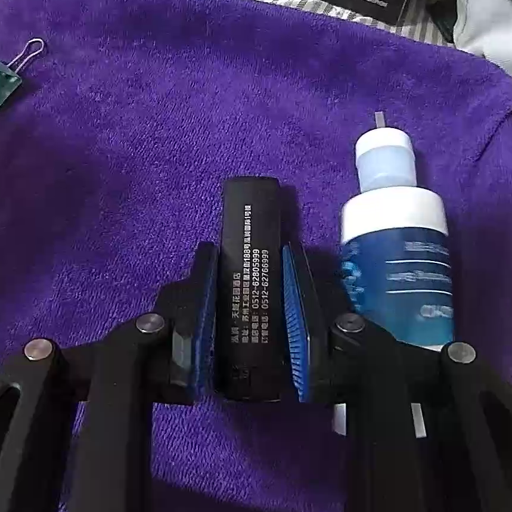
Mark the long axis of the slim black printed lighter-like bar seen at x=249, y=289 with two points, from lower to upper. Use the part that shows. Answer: x=246, y=401 and x=251, y=176
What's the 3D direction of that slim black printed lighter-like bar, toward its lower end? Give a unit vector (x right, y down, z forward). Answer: [-0.01, 0.95, -0.30]
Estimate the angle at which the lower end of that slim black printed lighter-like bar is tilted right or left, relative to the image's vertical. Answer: left by 1 degree
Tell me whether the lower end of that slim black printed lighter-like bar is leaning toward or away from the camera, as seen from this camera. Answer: toward the camera
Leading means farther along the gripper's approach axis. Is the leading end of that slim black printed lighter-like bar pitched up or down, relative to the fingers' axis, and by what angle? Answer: up by 43 degrees
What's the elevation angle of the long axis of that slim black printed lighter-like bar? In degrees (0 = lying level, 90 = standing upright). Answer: 2 degrees
